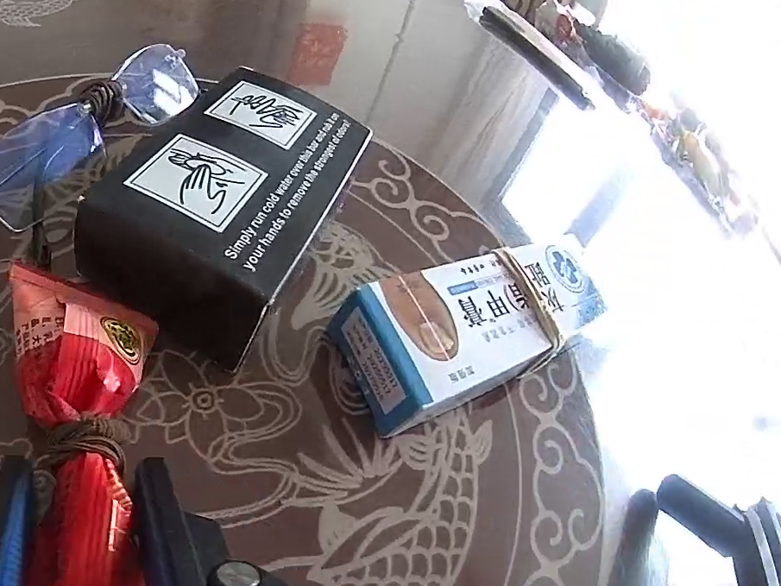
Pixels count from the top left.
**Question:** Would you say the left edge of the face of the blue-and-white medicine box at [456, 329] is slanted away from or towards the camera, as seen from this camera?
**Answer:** Towards the camera

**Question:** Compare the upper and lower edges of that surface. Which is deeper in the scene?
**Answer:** The upper edge

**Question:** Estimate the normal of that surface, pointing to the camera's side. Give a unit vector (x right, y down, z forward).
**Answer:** [0.47, -0.58, -0.67]

